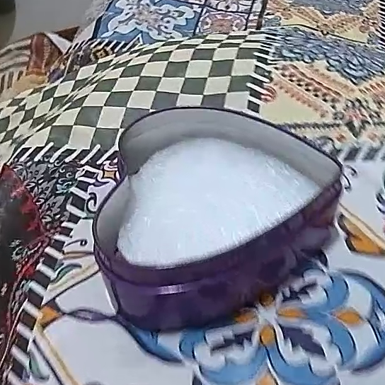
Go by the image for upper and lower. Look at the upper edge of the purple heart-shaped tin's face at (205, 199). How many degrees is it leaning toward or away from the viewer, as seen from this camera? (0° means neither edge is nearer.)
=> 48° away
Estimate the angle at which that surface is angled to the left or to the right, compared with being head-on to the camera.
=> 6° left
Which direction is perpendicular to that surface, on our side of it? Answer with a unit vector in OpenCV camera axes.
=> (-0.09, -0.75, -0.65)
